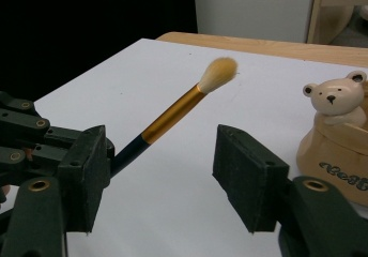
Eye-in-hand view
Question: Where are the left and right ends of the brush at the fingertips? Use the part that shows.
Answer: [108, 172] and [234, 61]

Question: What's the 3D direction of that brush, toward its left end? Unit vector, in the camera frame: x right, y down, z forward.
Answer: x=-0.68, y=0.55, z=0.49

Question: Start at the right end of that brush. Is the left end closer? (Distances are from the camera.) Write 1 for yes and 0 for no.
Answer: 0

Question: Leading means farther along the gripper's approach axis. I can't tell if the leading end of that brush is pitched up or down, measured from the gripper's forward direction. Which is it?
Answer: Down

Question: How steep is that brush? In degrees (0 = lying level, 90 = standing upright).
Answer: 38 deg

